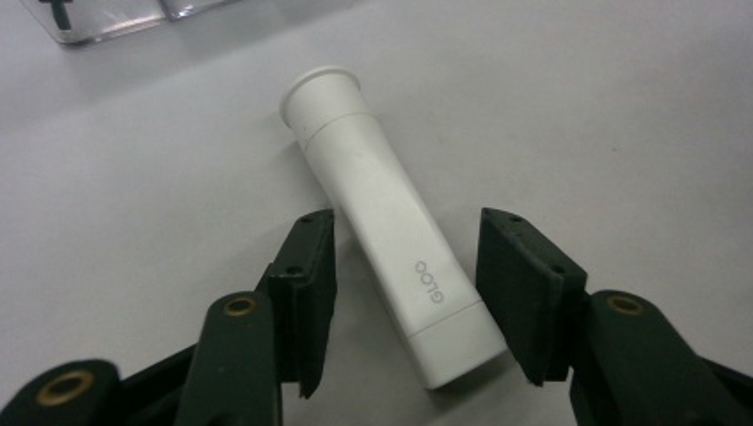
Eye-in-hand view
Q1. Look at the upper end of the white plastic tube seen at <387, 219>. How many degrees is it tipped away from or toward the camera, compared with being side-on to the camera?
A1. away from the camera by 25°

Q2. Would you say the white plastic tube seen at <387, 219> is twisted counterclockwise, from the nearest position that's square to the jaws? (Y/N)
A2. Y

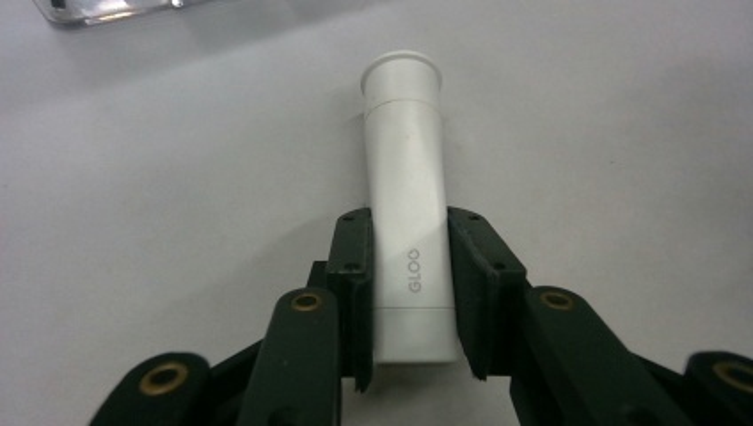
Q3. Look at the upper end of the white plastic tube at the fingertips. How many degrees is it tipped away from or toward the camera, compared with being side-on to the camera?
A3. away from the camera by 21°

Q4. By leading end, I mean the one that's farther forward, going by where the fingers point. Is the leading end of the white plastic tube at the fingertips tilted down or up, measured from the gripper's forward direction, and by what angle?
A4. up by 55°

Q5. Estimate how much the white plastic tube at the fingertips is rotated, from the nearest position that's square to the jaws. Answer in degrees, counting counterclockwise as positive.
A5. 2

